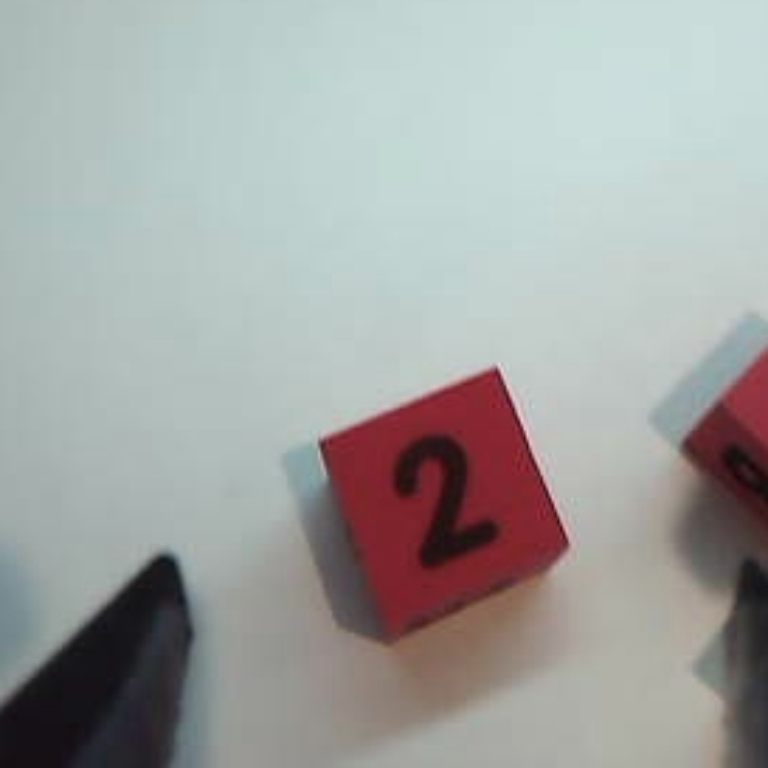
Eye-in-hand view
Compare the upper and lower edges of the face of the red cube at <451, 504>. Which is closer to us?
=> Lower
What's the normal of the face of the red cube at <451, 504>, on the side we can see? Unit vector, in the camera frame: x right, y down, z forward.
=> [0.00, -0.24, -0.97]
